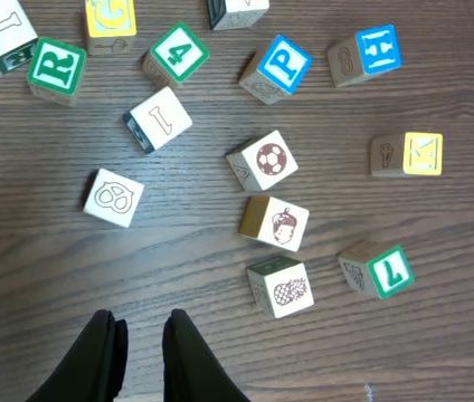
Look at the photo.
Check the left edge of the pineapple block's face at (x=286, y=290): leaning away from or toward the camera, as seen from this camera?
toward
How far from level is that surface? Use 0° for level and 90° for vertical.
1 degree
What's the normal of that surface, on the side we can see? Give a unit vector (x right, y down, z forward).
x=0.39, y=0.01, z=-0.92
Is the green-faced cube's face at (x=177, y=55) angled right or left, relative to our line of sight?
right
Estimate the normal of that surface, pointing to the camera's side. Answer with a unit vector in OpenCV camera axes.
x=0.37, y=0.02, z=-0.93
